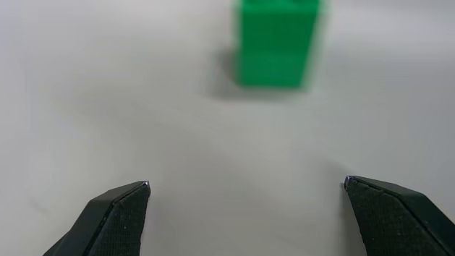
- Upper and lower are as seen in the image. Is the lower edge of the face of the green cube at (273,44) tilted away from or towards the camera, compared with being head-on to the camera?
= Away from the camera
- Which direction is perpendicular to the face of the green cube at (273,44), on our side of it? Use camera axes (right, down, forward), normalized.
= x=-0.14, y=0.79, z=-0.60
